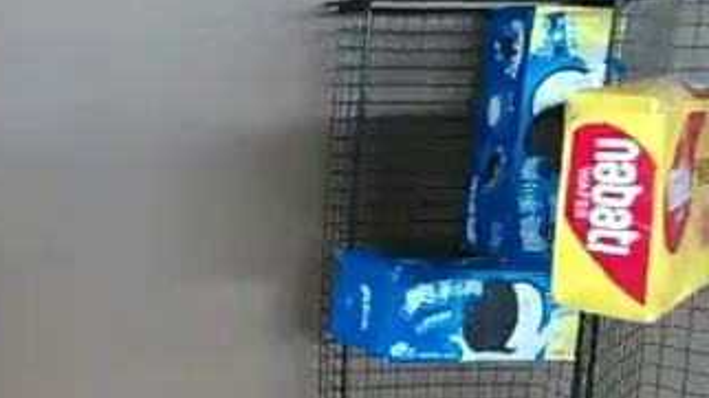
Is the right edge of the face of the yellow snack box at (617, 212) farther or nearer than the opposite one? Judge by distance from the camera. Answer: Nearer
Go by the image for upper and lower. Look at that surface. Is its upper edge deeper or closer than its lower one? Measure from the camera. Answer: Closer
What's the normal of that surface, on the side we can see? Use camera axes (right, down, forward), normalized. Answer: (-0.43, 0.17, -0.88)
